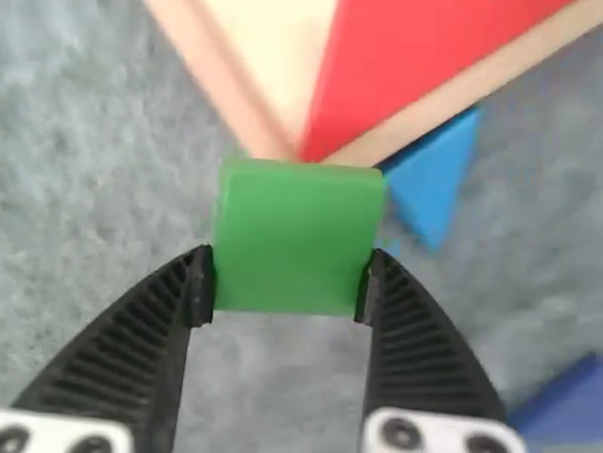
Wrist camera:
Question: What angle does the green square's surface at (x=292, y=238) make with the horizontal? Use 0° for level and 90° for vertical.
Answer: 2°

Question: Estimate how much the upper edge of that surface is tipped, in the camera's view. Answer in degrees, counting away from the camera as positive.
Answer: -21

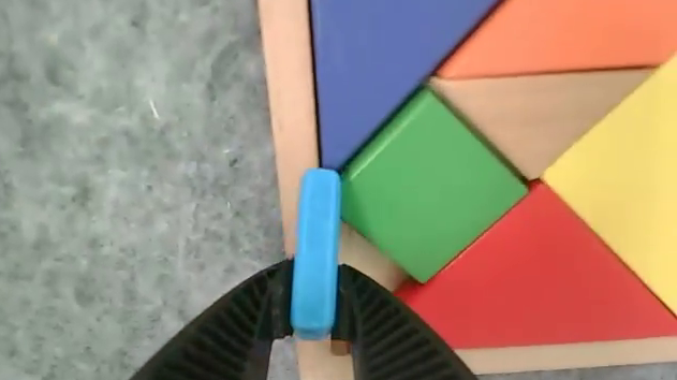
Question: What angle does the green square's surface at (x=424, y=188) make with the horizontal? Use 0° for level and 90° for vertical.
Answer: 1°

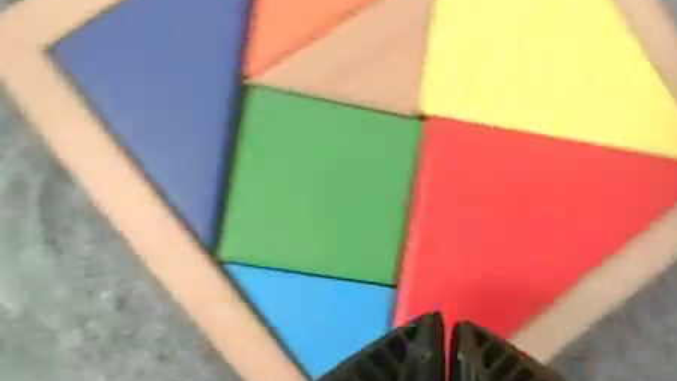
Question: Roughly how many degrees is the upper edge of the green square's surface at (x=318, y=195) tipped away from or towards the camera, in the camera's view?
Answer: 2° away from the camera

